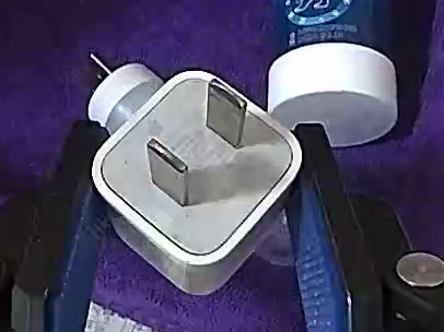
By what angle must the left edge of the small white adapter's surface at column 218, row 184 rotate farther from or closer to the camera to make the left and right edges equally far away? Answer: Turn it farther from the camera by 5 deg
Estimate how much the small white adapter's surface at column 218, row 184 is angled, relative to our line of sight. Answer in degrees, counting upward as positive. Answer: 15
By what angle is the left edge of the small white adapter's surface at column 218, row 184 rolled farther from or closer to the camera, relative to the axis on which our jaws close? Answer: Closer by 3 deg
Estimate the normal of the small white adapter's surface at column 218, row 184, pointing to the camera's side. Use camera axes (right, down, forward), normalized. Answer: [0.09, -0.29, -0.95]
